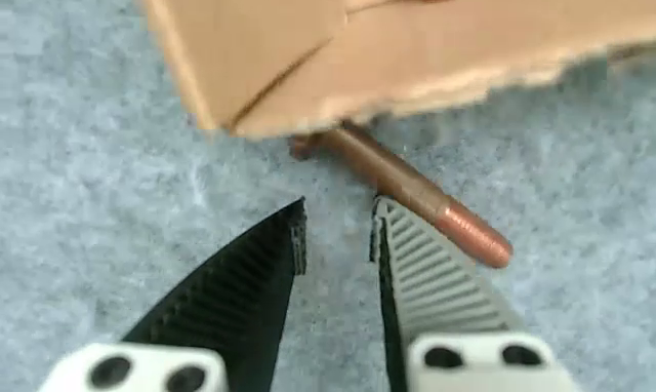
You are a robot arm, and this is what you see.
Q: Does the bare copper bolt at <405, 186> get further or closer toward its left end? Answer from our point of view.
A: closer
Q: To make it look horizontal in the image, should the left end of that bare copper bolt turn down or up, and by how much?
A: turn it down by 36°
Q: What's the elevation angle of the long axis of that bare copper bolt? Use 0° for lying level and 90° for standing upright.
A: 8°
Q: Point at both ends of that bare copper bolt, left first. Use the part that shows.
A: <312, 117> and <508, 262>
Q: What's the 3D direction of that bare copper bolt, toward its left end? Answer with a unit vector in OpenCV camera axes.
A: (-0.80, -0.58, -0.15)
